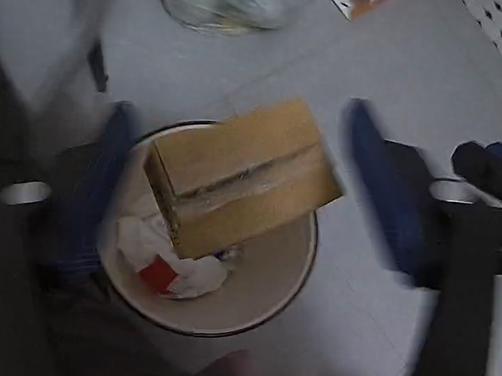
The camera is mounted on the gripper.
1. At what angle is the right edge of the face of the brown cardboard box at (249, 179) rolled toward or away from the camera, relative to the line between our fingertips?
17° away from the camera
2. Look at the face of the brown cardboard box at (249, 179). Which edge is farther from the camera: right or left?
the right edge
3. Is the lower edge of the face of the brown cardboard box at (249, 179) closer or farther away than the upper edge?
closer
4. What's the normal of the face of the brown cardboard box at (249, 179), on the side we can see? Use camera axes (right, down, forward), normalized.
(0.33, -0.19, -0.92)
